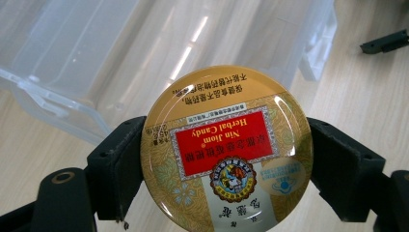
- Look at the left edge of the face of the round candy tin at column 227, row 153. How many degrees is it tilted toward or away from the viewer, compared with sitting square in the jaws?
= 0 degrees.
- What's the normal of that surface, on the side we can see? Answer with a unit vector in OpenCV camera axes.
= [0.00, -0.05, -1.00]
